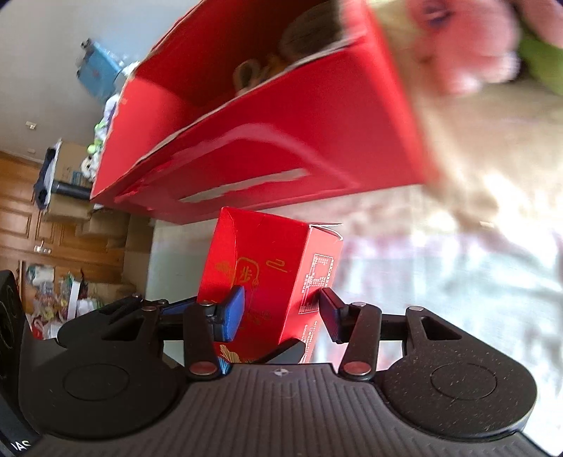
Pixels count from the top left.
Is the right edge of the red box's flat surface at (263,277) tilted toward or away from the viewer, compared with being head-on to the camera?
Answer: Toward
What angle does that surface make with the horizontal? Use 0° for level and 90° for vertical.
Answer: 10°
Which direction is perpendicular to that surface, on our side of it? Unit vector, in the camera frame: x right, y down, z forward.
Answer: [-0.48, -0.09, -0.87]
